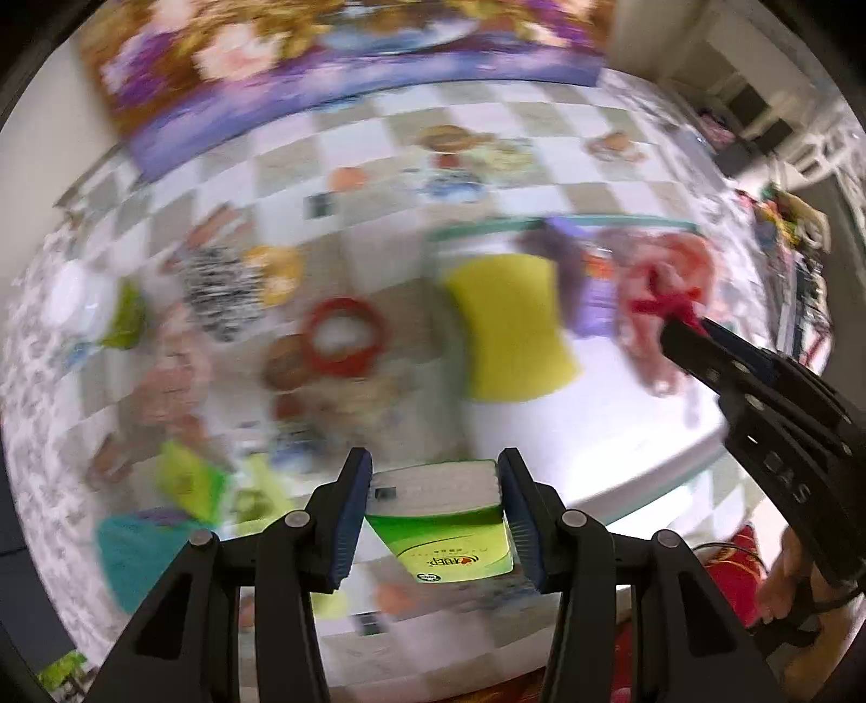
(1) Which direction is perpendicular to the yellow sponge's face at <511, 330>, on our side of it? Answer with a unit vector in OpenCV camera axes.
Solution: x=0.07, y=-0.15, z=-0.99
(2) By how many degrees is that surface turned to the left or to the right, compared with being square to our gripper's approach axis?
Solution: 3° to the right
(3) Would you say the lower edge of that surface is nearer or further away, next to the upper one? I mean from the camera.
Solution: nearer
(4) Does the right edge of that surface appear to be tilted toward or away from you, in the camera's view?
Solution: away from me
